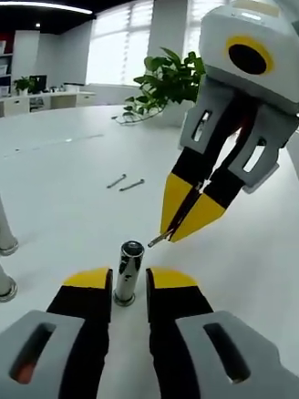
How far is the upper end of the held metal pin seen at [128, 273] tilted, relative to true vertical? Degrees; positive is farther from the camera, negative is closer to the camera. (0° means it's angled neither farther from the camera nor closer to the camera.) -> 7
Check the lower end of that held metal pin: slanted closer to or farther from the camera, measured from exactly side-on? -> farther
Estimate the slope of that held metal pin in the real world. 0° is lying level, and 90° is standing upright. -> 83°
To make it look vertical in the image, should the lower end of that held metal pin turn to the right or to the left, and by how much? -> turn it right by 11°
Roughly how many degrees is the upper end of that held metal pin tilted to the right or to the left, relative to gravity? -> 0°
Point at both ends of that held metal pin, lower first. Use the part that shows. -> [122, 306] and [134, 240]
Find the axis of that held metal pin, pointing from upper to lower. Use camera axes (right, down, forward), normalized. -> [-0.16, 0.89, 0.43]
